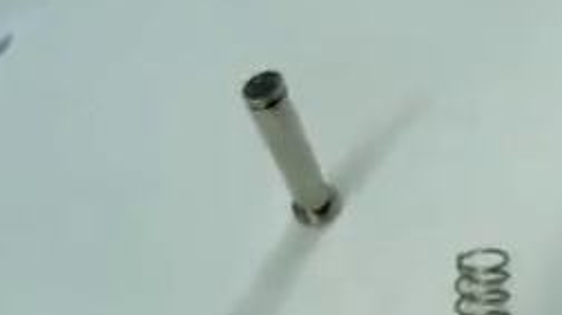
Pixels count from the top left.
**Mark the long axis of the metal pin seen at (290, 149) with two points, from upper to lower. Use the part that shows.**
(257, 74) and (325, 222)

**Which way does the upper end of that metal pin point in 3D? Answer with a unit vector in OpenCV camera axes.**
[-0.30, -0.59, -0.75]

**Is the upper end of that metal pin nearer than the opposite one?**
Yes

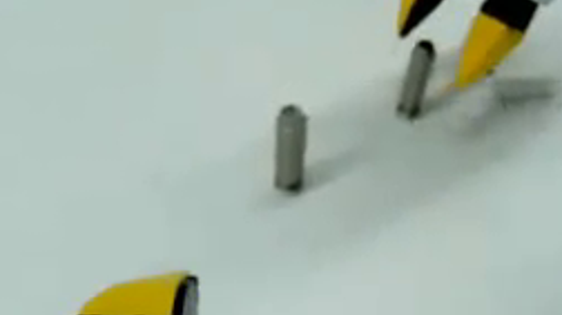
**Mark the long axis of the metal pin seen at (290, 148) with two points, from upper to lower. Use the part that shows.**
(293, 106) and (287, 191)

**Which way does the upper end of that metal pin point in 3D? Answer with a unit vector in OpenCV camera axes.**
[0.03, -0.65, -0.76]

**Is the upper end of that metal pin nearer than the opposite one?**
Yes

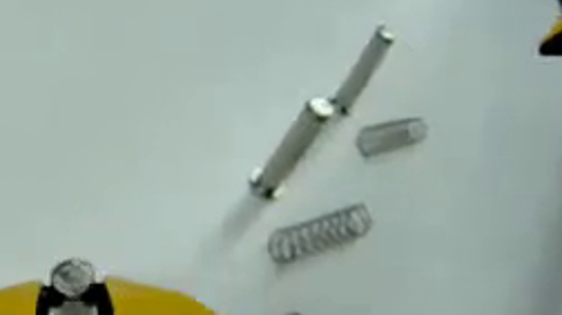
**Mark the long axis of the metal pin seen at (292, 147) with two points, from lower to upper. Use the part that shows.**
(257, 195) and (325, 99)

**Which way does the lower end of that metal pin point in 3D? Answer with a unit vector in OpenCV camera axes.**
[-0.42, 0.58, 0.70]

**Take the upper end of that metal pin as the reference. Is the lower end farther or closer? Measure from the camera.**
Farther

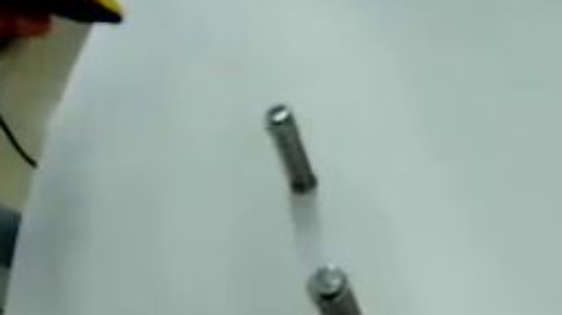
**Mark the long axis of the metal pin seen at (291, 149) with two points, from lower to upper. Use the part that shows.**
(307, 192) and (274, 106)

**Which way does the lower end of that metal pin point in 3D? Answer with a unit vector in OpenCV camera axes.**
[0.29, 0.67, 0.68]

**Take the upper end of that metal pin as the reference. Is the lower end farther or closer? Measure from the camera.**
Farther

